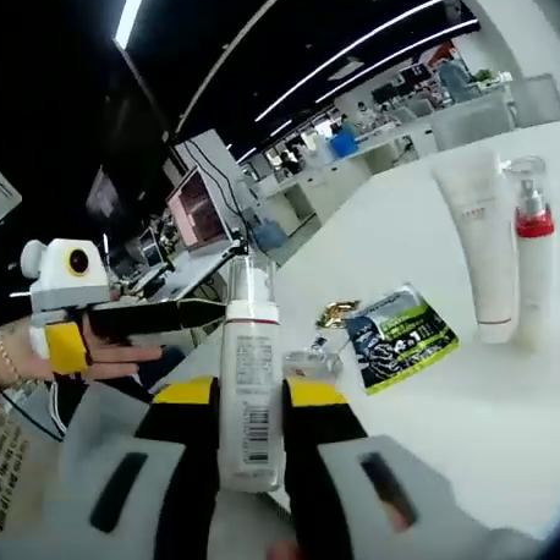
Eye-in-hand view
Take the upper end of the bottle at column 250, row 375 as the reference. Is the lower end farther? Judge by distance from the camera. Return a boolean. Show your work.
Ends: lower column 254, row 492; upper column 248, row 256
Axis, upper to lower (right, down, forward): [0.08, 0.86, -0.51]
Result: false
